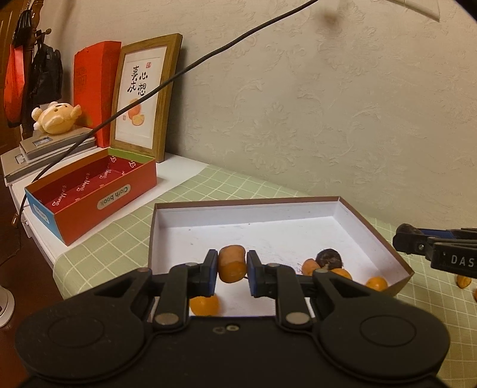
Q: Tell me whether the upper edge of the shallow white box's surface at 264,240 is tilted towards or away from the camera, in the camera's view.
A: Away.
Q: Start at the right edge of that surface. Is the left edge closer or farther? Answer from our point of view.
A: Closer.
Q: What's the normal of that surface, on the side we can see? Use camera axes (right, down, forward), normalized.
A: [0.10, -0.86, -0.50]
